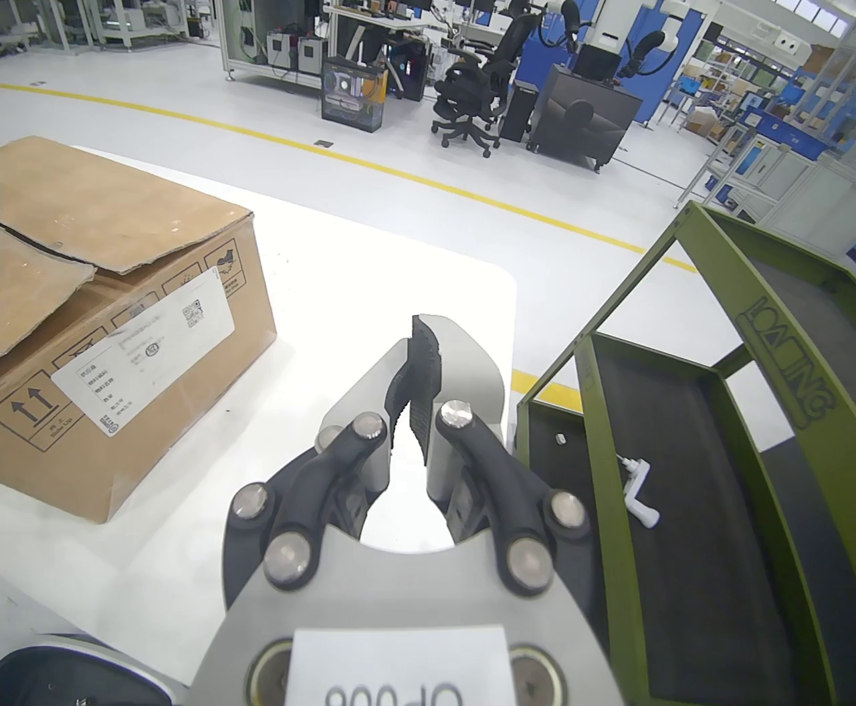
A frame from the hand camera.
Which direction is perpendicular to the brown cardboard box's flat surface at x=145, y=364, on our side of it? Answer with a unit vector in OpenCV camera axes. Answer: (0.92, 0.39, -0.07)
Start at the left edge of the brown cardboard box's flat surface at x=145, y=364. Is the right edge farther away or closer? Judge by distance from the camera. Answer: farther away
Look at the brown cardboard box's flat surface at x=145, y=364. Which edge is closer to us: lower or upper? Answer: the upper edge
